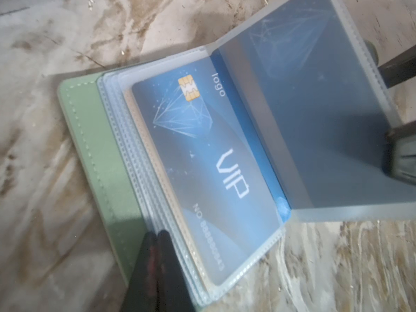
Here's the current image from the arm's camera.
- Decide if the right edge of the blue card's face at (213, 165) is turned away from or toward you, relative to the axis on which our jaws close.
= away
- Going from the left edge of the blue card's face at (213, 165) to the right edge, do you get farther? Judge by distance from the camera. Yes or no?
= yes
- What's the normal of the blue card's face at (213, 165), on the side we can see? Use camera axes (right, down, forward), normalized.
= x=0.58, y=-0.12, z=-0.81
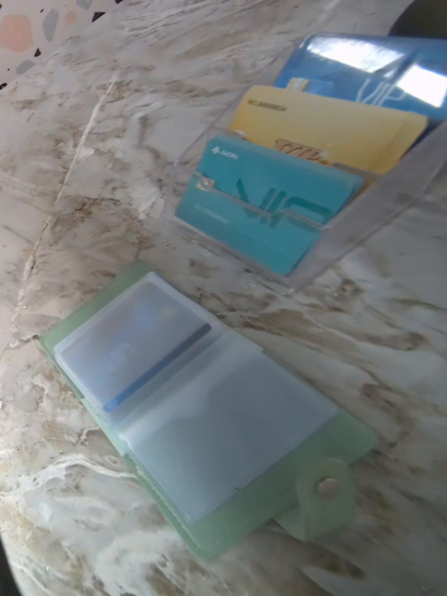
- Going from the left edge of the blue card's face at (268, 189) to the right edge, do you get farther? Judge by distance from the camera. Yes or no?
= no
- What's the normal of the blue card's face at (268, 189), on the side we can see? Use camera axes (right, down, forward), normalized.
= x=-0.50, y=0.13, z=-0.86
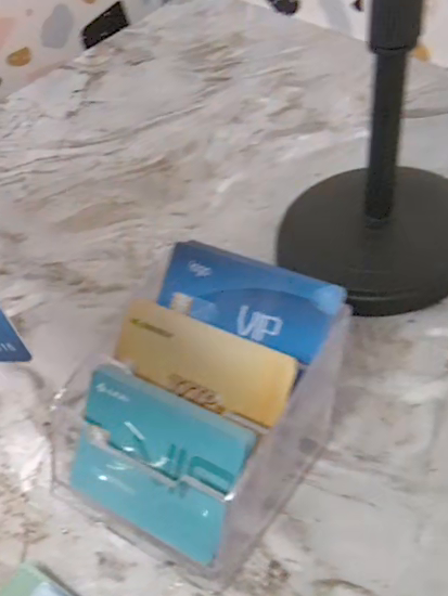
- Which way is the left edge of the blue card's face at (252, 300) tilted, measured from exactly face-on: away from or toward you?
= away
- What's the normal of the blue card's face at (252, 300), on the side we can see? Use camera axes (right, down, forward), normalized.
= x=-0.47, y=-0.15, z=-0.87
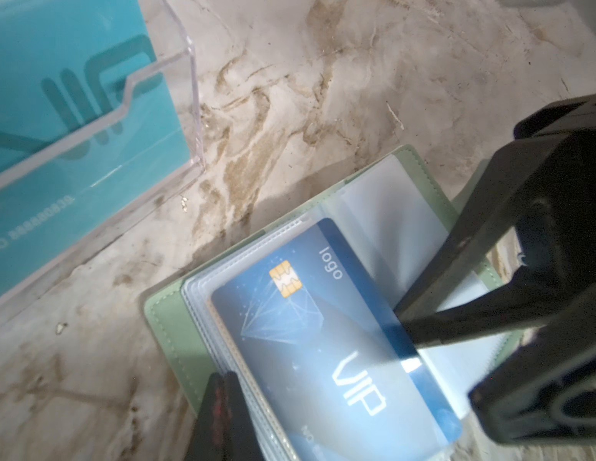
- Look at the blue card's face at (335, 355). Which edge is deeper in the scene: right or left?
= right
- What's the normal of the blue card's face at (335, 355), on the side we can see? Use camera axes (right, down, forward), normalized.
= x=0.26, y=-0.17, z=-0.95
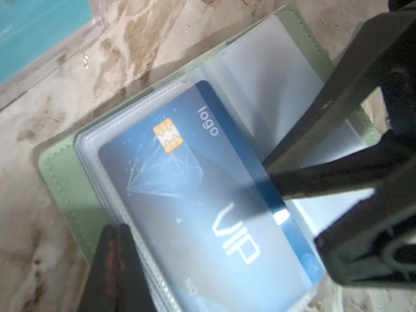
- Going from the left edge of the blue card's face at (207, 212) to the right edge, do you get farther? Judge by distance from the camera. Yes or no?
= yes
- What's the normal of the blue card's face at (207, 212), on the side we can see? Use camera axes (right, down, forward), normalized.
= x=0.43, y=0.01, z=-0.90
